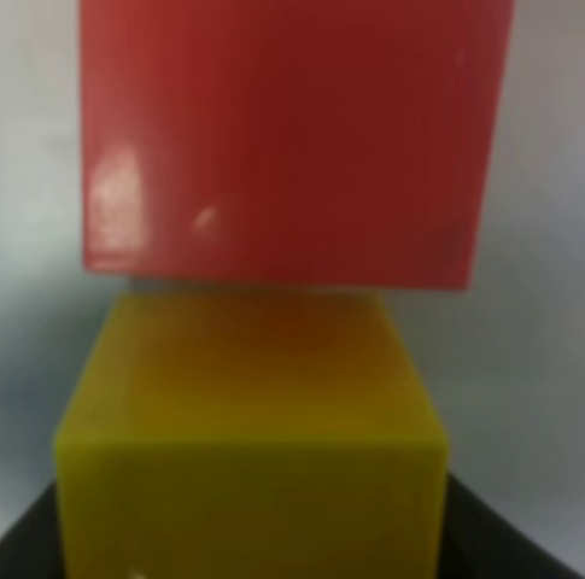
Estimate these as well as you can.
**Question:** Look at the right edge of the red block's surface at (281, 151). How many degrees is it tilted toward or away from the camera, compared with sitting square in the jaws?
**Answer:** toward by 2°

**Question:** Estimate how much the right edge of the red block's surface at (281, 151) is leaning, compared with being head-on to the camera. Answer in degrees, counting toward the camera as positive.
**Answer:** -4

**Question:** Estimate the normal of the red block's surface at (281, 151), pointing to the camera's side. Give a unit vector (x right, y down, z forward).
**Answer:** [0.09, 0.23, -0.97]

